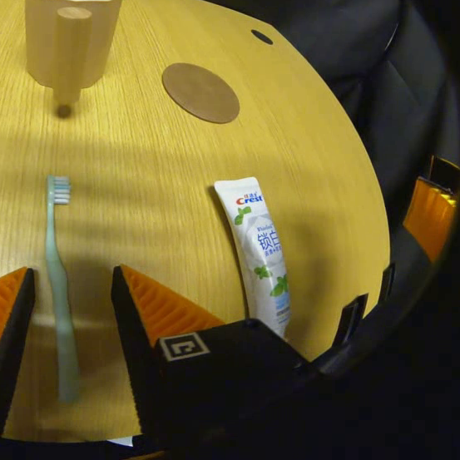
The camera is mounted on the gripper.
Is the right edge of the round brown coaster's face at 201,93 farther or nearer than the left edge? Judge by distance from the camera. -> farther
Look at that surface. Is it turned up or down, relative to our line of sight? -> up
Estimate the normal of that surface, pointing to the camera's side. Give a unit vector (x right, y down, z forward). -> [0.62, -0.19, -0.76]
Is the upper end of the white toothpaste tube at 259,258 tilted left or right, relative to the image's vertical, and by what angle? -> left by 10 degrees
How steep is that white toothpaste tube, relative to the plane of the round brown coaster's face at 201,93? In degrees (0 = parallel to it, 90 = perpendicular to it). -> 2 degrees
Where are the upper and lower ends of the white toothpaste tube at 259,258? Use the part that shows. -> 236,174 and 265,343
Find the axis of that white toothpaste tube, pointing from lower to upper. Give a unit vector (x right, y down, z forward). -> [-0.24, -0.97, 0.09]
